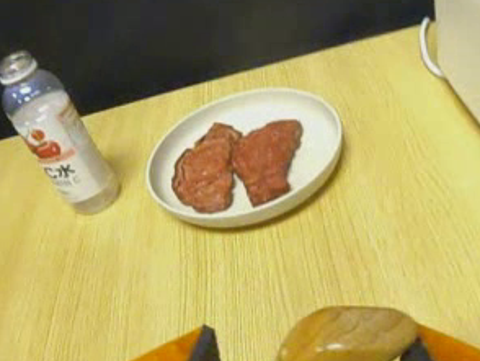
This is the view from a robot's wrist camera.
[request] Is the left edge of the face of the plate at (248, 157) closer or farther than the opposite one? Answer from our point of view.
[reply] Farther
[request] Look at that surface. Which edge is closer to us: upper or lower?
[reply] Lower
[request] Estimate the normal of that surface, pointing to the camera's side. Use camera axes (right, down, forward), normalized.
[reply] (-0.31, -0.69, -0.65)
